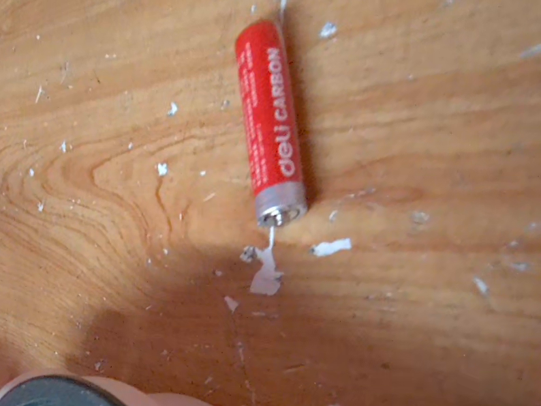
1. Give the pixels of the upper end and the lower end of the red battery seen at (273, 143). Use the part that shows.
(257, 21) and (286, 247)
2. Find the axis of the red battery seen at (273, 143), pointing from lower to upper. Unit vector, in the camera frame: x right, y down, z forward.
x=-0.17, y=-0.93, z=0.32
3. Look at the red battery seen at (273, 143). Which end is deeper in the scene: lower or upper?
Upper
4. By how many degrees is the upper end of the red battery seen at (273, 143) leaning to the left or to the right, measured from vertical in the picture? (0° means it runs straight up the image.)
Left by 7 degrees
